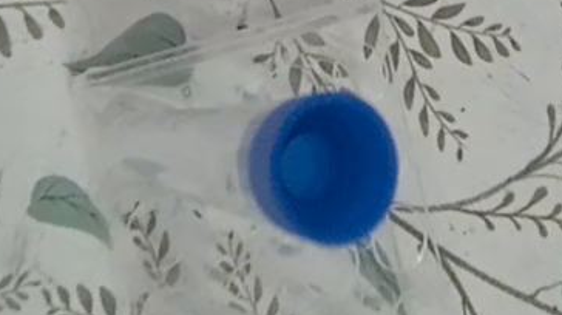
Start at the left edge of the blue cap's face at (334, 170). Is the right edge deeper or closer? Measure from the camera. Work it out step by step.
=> Normal (right, down, forward): x=0.18, y=0.13, z=-0.97
Result: Deeper
